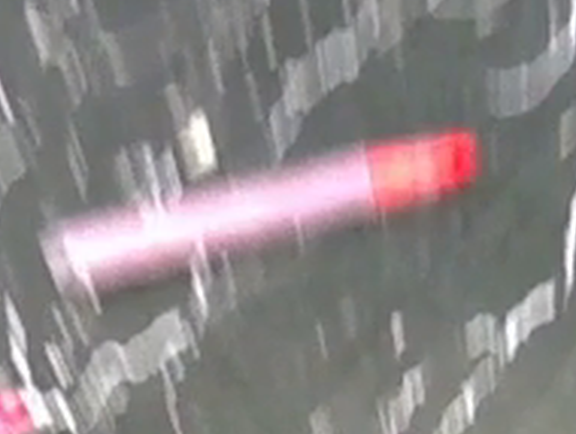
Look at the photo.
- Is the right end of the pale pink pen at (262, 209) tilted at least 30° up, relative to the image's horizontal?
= No.
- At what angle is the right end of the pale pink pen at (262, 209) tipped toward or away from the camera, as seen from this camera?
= Toward by 2°.
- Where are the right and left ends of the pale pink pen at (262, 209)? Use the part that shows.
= (478, 152) and (49, 267)
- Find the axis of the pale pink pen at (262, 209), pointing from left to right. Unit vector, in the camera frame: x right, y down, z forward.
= (0.97, -0.24, -0.02)
